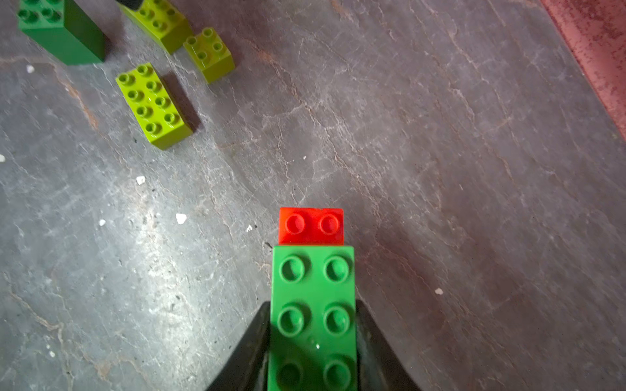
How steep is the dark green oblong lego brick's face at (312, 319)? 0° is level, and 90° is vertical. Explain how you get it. Normal (right, down, forward): (0.04, -0.18, -0.98)
Up: (0.11, -0.16, -0.98)
Result: 4°.
